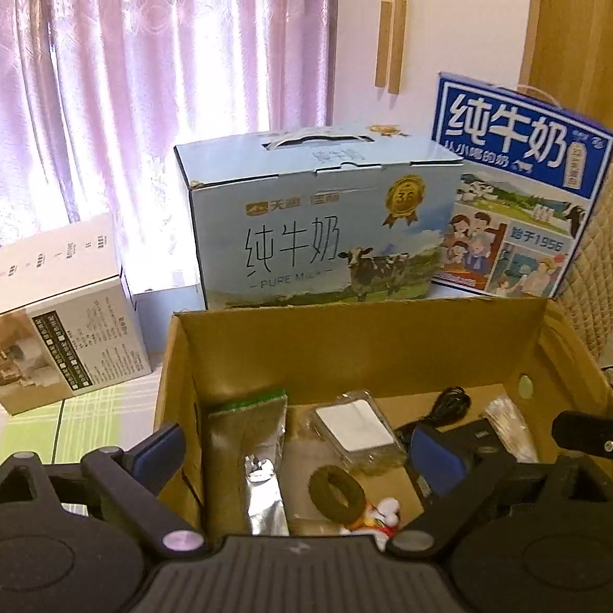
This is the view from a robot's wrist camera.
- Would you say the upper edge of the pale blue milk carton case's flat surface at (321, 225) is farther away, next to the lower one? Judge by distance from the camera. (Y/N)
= N
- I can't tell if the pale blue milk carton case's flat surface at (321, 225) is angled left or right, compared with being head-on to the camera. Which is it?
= right
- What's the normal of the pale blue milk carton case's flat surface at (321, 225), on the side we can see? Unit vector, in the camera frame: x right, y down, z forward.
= [0.38, 0.62, -0.68]
